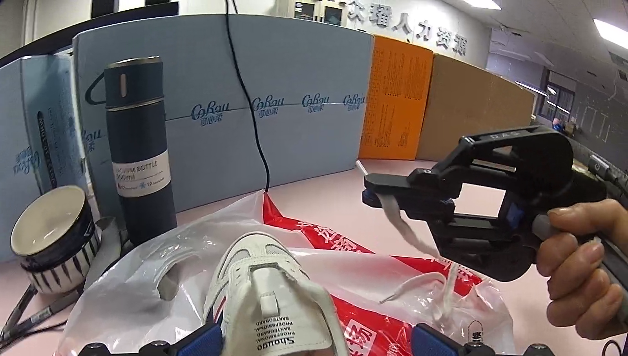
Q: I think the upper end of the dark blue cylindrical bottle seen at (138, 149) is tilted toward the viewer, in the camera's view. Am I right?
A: yes
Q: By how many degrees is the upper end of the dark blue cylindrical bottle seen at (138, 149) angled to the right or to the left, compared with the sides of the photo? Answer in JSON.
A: {"direction": "left", "degrees": 7}
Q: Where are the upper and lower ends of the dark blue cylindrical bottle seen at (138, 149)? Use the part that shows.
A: (133, 58) and (154, 240)
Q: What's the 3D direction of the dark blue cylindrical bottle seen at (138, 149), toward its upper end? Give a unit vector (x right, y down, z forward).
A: [0.10, -0.93, -0.36]
